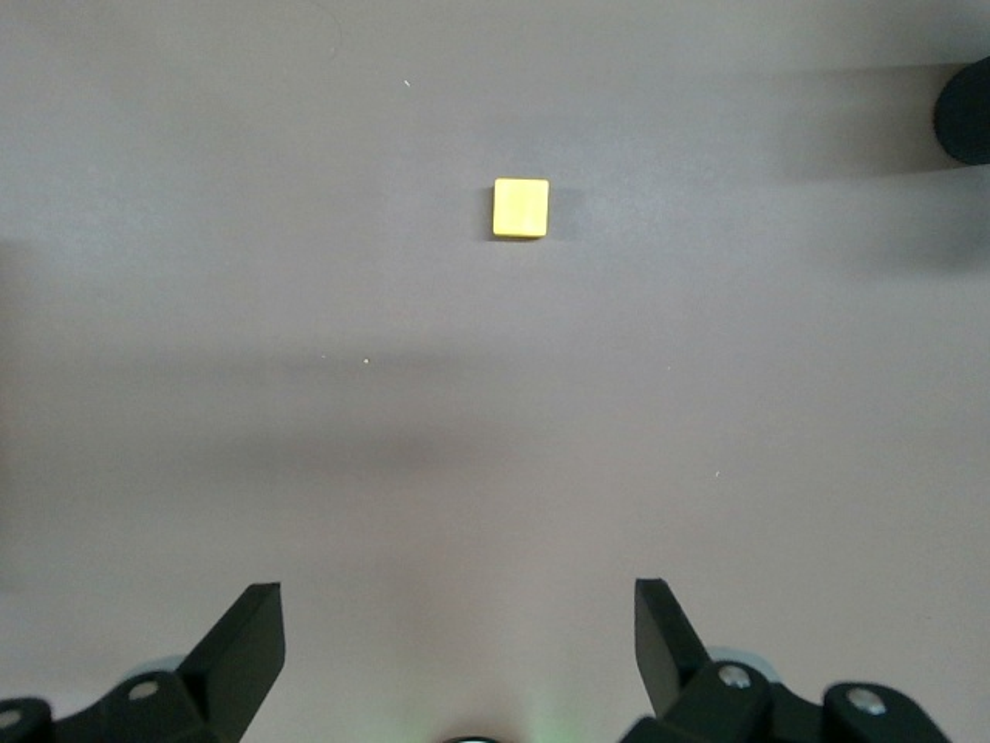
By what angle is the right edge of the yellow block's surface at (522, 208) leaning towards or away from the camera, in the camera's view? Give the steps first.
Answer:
Normal (right, down, forward): (-0.05, 0.15, -0.99)
Result: 0 deg.
